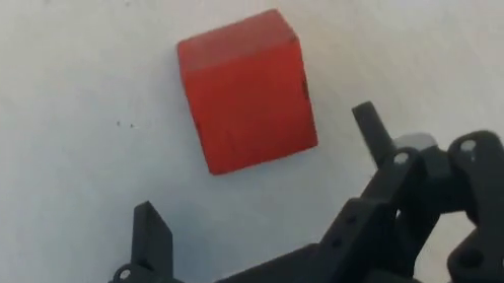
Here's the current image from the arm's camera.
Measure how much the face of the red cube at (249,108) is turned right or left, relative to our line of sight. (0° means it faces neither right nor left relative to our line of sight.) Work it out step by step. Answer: Normal (right, down, forward): x=0.12, y=0.44, z=-0.89
Result: right by 7°
